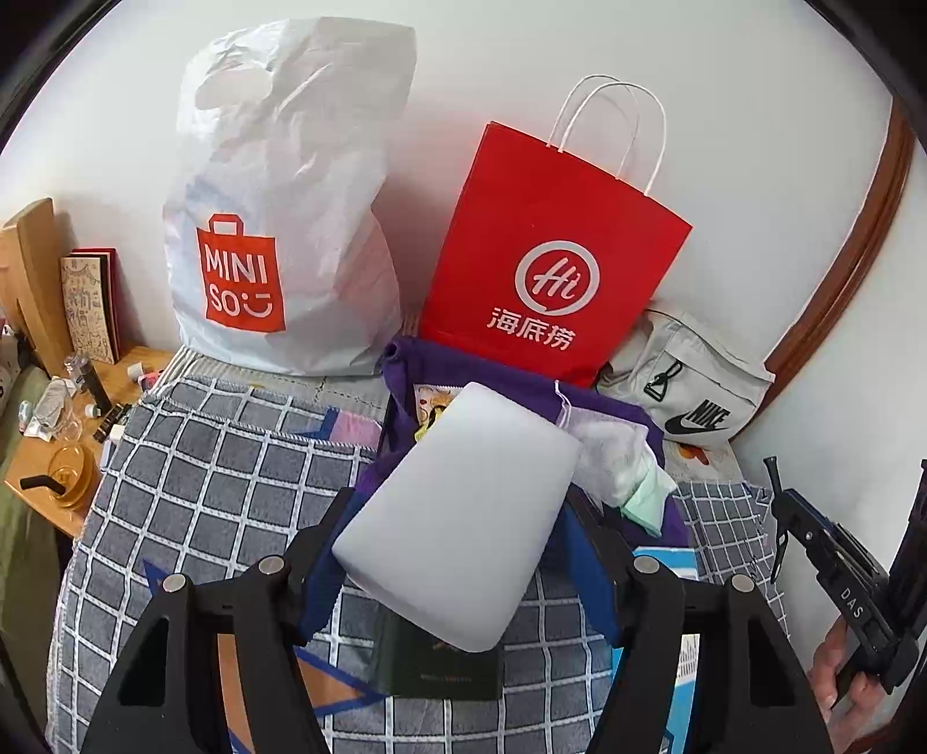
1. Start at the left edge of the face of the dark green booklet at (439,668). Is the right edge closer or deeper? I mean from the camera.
Deeper.
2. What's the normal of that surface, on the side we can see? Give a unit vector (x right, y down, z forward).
(0.29, -0.68, -0.67)
